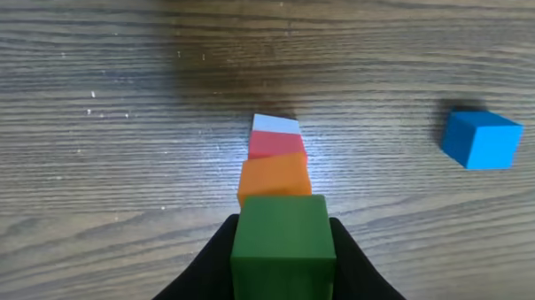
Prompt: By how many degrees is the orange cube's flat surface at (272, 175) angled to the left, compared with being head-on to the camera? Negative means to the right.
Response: 7

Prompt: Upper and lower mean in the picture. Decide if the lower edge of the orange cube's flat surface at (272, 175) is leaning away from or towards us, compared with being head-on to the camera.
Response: Towards

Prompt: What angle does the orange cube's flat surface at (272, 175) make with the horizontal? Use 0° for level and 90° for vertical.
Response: 78 degrees

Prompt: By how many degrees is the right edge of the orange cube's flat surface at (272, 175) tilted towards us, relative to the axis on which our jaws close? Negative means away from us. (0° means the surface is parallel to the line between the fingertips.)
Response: 5

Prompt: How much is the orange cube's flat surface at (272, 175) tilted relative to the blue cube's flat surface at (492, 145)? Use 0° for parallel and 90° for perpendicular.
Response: 77 degrees

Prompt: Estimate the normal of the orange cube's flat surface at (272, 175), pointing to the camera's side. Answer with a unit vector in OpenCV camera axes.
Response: [-0.09, -0.81, -0.58]

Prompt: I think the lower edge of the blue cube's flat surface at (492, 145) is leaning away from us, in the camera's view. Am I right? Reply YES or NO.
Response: YES

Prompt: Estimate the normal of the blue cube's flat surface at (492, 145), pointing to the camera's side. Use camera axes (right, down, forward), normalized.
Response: [-0.03, 0.39, -0.92]

